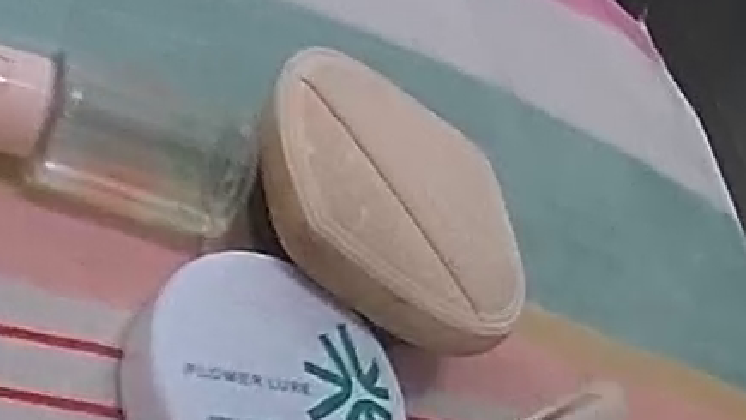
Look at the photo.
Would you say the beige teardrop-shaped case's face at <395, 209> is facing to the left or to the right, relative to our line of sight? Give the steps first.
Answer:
Normal (right, down, forward): (0.56, -0.57, -0.60)
Result: right
